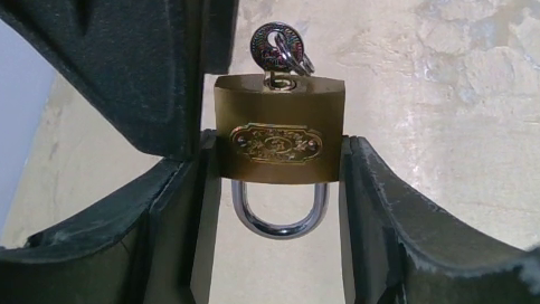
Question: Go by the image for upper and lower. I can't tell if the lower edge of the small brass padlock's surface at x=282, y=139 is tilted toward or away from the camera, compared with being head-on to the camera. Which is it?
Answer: Away

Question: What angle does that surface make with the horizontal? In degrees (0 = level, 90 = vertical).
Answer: 57°

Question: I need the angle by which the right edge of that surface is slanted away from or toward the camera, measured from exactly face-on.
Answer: Toward by 8°

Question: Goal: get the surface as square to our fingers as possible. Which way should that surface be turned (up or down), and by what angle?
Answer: Turn it down by 27°

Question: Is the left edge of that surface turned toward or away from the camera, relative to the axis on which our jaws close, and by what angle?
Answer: Away by 4°

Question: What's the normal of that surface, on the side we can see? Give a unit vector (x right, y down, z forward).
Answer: x=-0.14, y=0.52, z=-0.85

